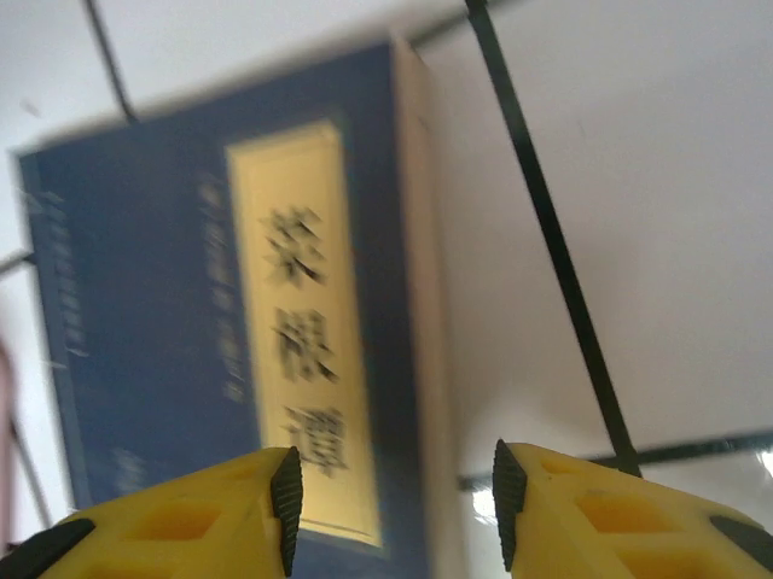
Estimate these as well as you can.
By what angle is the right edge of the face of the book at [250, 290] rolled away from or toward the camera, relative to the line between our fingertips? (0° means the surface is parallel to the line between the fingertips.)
24° toward
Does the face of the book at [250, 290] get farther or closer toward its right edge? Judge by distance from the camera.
closer
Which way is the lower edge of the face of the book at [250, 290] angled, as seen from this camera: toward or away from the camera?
away
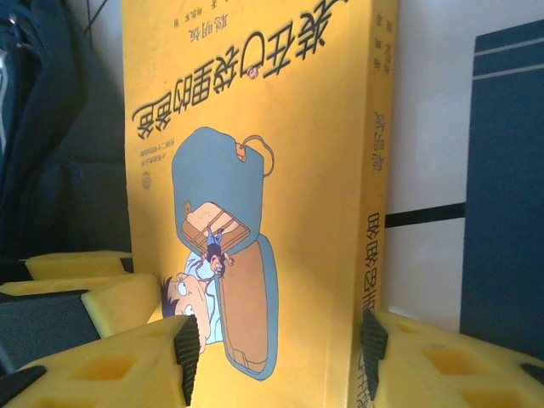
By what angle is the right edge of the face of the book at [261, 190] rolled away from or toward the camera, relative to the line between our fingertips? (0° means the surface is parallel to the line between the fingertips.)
41° toward
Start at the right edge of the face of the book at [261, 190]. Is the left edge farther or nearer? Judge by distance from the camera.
farther
